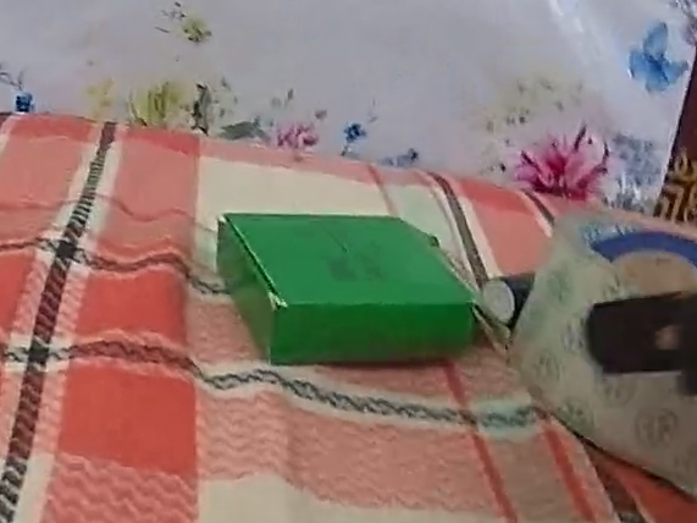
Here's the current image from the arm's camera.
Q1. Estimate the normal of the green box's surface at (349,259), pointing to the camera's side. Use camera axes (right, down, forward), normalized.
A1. [0.19, -0.89, -0.43]

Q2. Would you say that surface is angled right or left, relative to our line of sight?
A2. right

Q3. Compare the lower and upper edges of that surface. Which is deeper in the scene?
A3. the upper edge

